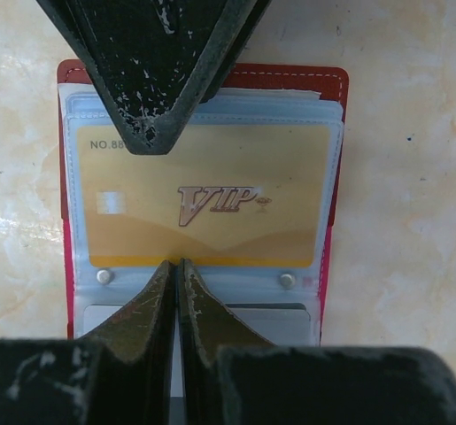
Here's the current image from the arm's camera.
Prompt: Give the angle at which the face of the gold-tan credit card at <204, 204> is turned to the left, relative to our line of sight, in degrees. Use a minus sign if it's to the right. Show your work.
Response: Normal (right, down, forward): [0.10, 0.28, -0.96]
Result: -3

